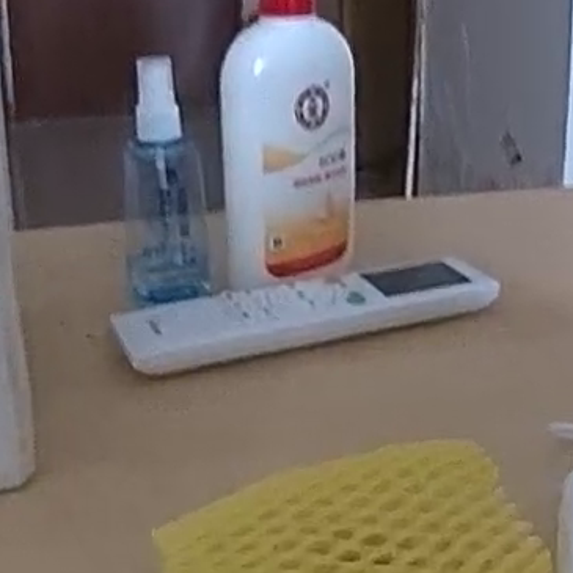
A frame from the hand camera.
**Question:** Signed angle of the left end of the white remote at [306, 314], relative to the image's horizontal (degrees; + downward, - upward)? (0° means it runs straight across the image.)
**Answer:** 11

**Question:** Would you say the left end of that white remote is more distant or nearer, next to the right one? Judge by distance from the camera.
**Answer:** nearer

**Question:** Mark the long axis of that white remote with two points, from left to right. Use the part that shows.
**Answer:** [116, 352] and [496, 276]

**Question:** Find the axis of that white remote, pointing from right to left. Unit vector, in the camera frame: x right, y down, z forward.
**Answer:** (-0.92, 0.17, -0.35)

